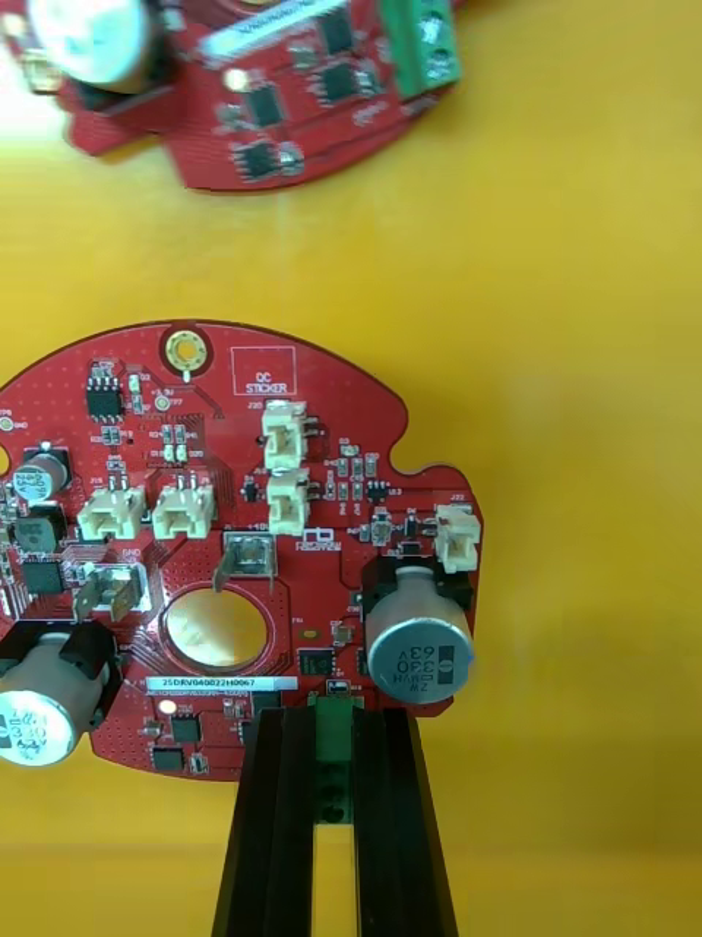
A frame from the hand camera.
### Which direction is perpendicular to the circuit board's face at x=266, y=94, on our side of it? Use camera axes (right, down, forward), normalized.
[0.07, 0.48, -0.88]

